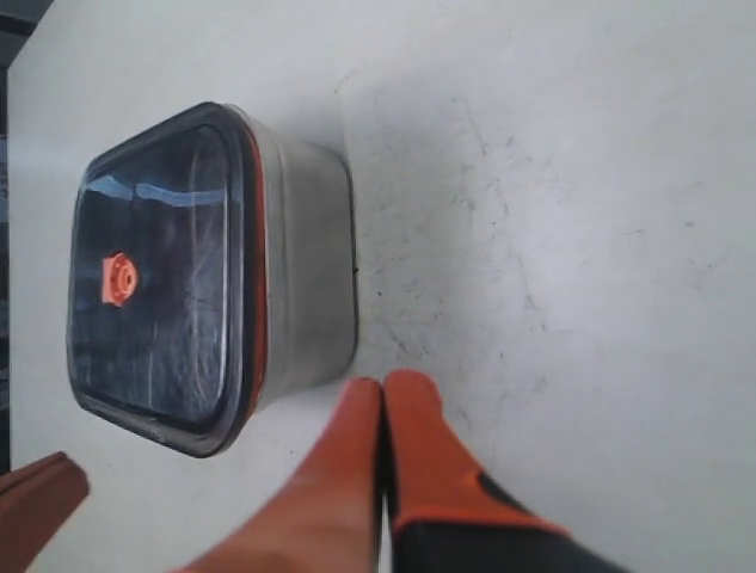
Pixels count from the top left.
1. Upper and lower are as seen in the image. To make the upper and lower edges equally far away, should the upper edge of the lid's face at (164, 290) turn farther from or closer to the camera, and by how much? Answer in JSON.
{"turn": "closer", "degrees": 4}
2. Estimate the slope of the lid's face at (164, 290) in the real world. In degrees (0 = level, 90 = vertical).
4°.
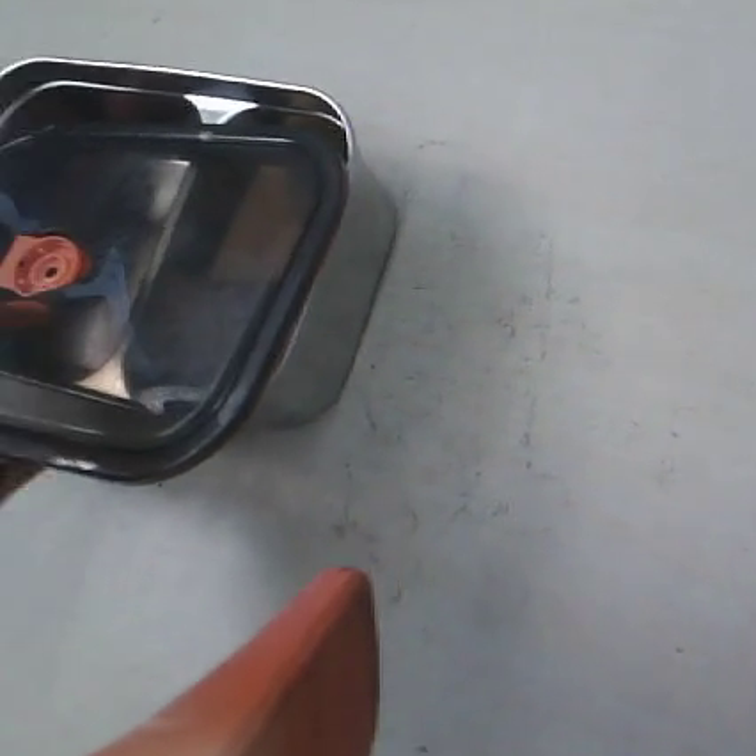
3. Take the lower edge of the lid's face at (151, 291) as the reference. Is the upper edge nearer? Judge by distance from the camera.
Nope.
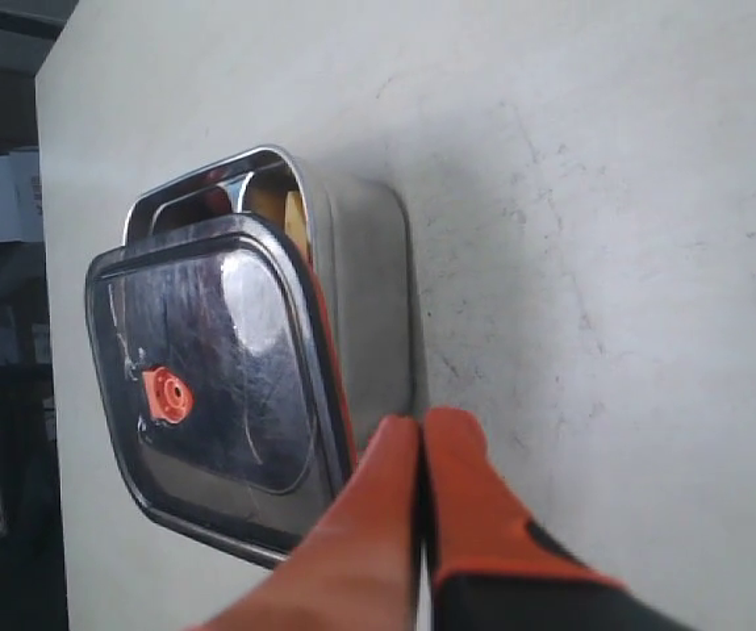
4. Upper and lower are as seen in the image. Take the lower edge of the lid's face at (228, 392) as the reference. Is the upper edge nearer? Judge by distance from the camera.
Yep.
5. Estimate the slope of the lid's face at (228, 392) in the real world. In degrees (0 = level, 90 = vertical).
8°.
